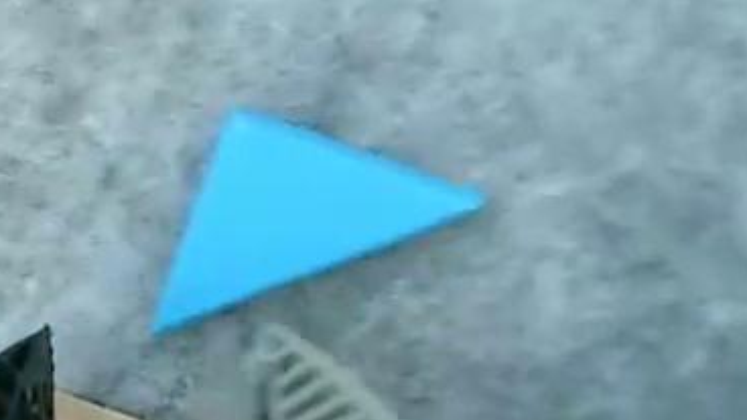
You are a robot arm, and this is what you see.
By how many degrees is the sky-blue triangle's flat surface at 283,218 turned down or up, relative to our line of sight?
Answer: down by 15 degrees
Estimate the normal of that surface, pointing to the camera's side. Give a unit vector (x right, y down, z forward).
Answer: [0.05, 0.25, -0.97]
